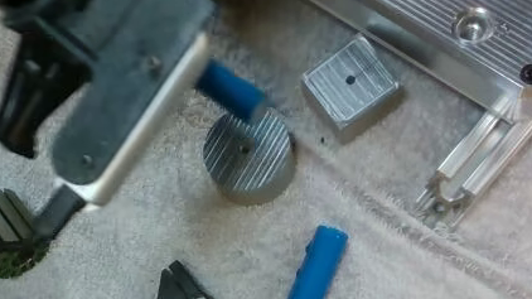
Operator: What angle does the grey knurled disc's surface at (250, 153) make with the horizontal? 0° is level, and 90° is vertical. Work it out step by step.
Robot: Normal (right, down, forward): x=-0.18, y=-0.34, z=-0.92
Up: x=-0.15, y=-0.34, z=-0.93
Result: 2°
